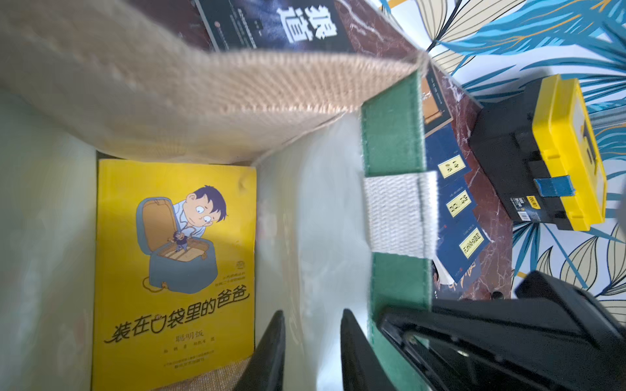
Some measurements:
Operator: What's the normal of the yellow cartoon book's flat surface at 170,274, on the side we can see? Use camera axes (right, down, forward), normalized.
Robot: [0.47, -0.04, -0.88]
